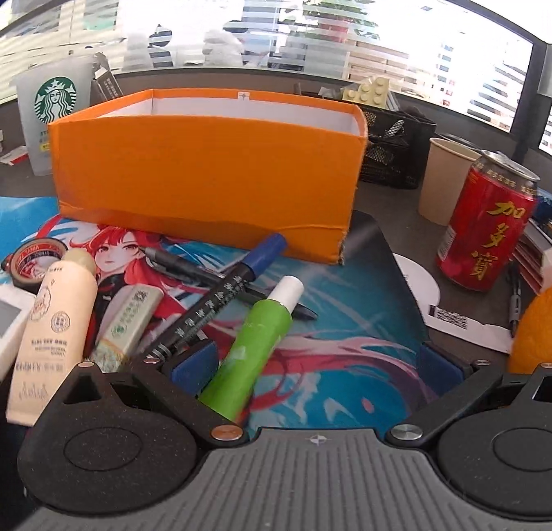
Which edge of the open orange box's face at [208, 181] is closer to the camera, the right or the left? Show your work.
Normal (right, down, forward): x=-0.18, y=0.59, z=-0.79
Result: The right edge.
